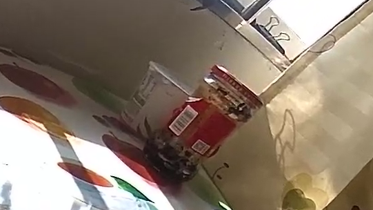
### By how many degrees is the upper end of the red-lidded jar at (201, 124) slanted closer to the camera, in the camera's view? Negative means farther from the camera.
7

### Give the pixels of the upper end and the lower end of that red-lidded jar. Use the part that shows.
(240, 80) and (162, 170)

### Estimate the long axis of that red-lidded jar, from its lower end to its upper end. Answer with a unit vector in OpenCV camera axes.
x=0.61, y=-0.79, z=-0.11

